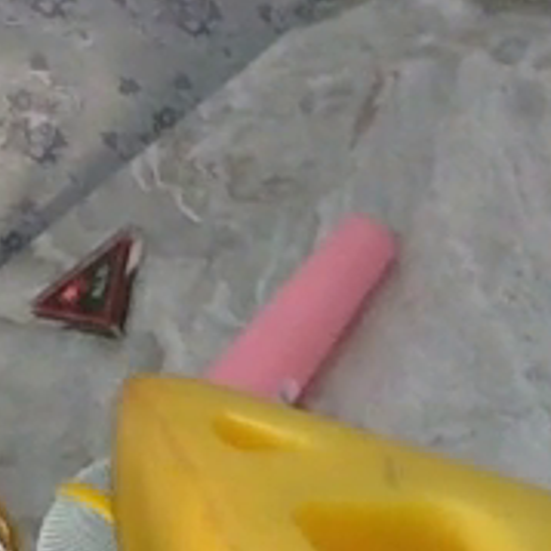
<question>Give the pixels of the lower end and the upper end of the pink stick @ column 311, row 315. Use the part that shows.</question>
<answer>column 238, row 404 and column 384, row 226</answer>
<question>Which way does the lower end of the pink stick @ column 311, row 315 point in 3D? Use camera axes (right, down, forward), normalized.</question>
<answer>x=-0.55, y=0.64, z=-0.53</answer>
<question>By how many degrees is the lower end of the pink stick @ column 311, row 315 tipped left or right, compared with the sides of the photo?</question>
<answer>left by 39°</answer>
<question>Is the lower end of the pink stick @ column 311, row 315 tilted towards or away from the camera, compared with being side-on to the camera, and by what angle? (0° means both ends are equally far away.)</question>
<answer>towards by 32°</answer>
